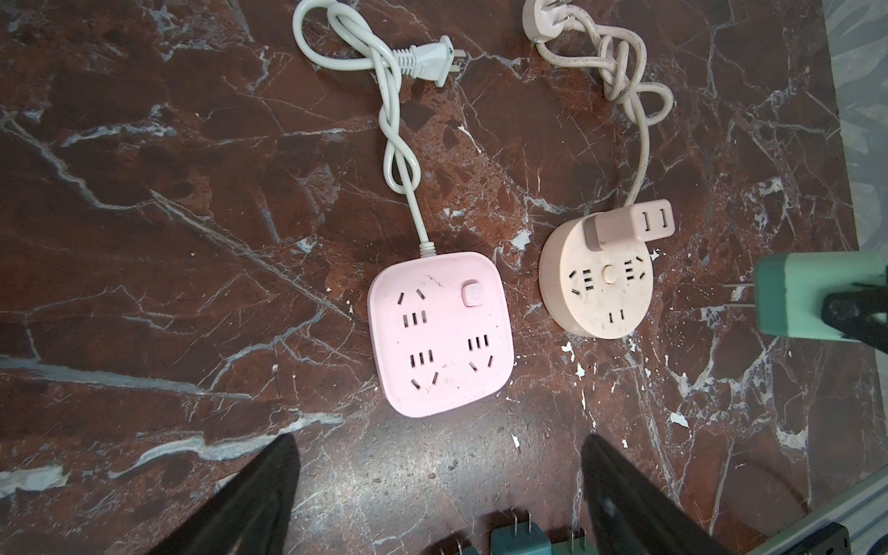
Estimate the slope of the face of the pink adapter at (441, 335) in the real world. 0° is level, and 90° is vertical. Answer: 0°.
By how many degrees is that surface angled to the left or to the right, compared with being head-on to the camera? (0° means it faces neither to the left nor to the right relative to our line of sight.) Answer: 18° right.
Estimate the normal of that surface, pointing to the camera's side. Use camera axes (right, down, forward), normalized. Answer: [0.32, -0.07, -0.95]
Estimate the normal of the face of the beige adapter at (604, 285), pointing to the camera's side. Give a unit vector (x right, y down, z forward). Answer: [0.31, -0.06, -0.95]
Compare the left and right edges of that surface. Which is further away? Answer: Right.
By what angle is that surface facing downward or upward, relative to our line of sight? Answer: 4° up.
